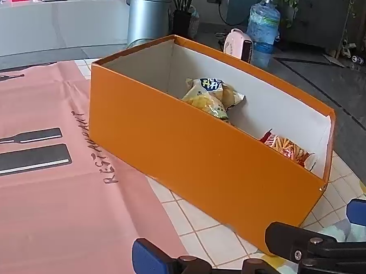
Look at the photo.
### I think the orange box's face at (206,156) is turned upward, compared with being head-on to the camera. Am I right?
no

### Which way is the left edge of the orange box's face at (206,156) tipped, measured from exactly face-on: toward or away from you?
away from me

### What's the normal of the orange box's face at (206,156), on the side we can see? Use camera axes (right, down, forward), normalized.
[-0.47, 0.40, -0.78]

